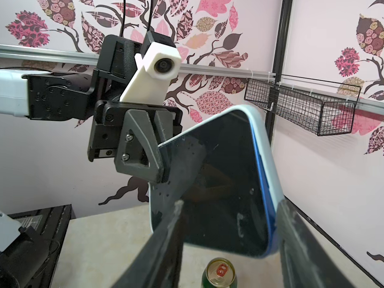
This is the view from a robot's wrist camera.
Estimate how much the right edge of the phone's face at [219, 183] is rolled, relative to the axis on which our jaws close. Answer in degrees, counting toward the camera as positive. 50
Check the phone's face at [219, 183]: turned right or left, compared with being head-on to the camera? left
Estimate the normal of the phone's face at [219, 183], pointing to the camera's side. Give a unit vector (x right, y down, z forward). x=-0.86, y=0.02, z=-0.50
